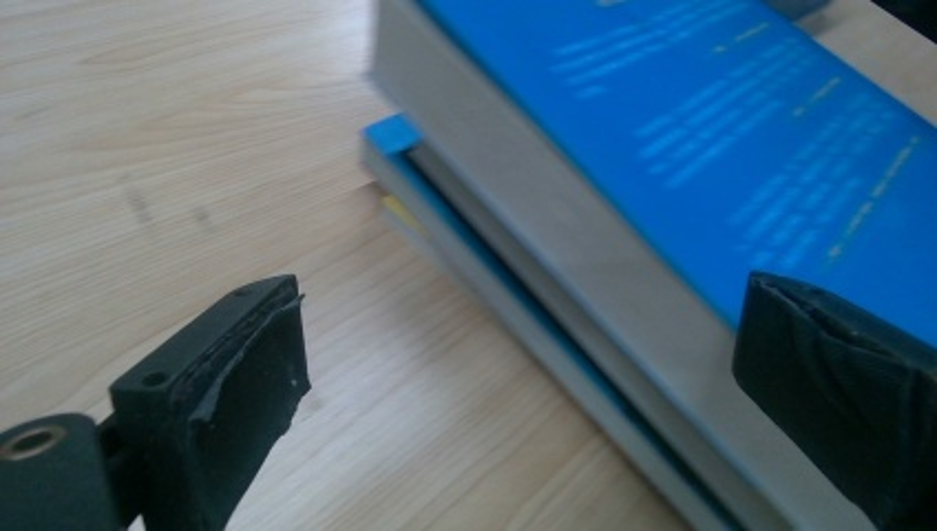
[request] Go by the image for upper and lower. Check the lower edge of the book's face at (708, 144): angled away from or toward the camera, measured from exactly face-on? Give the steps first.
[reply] Normal (right, down, forward): [0.22, -0.47, -0.86]
Result: toward
